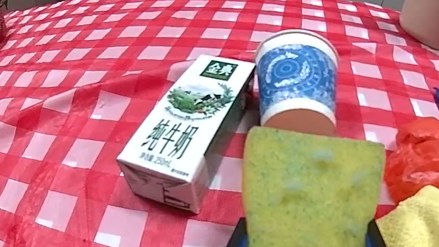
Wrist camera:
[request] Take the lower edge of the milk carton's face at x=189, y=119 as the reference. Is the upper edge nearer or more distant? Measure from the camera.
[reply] More distant
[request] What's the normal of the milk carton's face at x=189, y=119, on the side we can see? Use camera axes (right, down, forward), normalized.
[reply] [-0.04, -0.74, -0.67]
